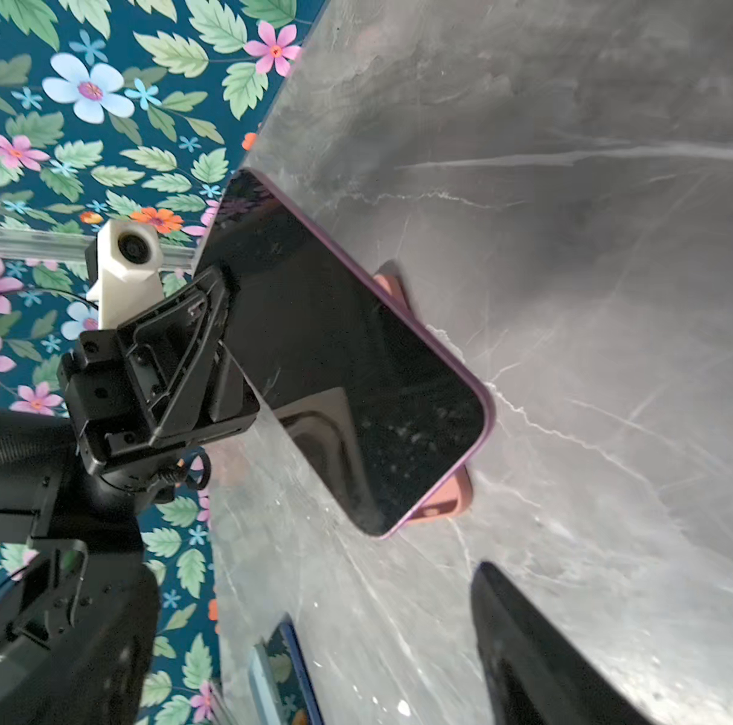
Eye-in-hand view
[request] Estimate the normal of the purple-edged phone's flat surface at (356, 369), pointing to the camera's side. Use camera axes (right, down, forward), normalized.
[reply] [-0.49, 0.05, -0.87]
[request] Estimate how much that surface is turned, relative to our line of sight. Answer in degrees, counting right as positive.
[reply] -31
